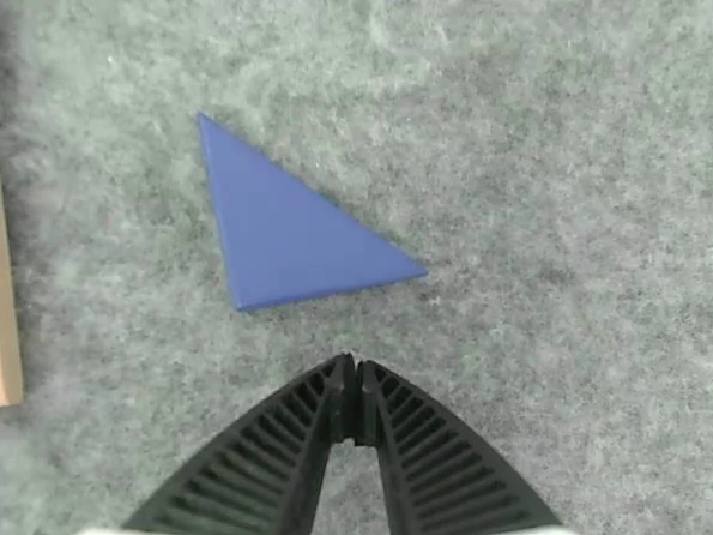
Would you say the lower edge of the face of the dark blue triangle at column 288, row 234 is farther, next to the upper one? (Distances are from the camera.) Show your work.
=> Normal (right, down, forward): (0.12, -0.11, -0.99)
Result: No.
